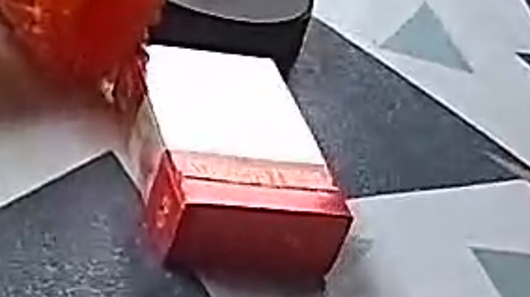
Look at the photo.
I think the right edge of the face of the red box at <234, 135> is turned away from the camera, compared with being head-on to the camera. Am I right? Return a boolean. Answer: true
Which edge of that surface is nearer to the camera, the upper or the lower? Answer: lower
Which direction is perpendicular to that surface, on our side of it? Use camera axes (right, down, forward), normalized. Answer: [0.30, -0.80, -0.52]
